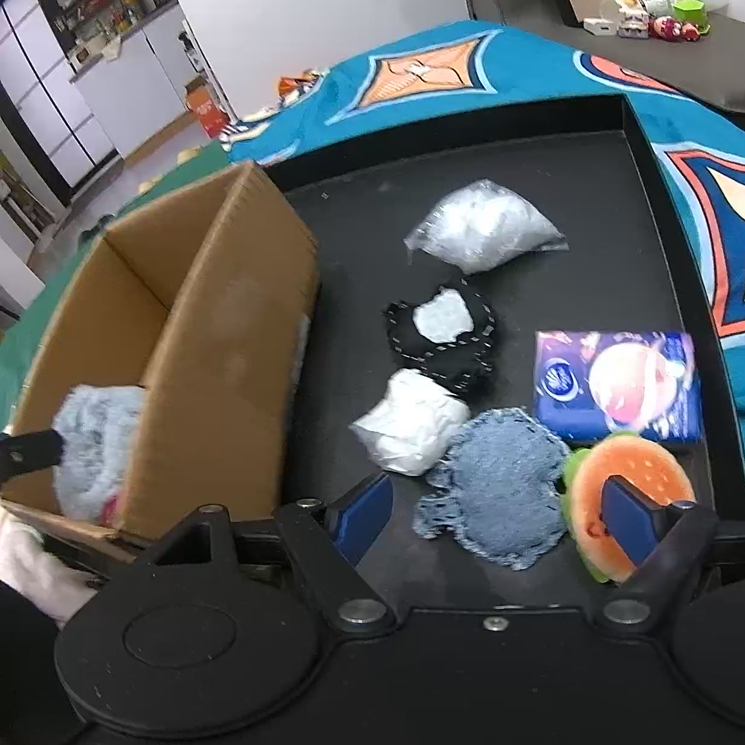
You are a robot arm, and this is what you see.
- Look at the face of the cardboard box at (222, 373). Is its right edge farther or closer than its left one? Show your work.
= Normal (right, down, forward): x=0.89, y=-0.14, z=-0.44
Result: farther
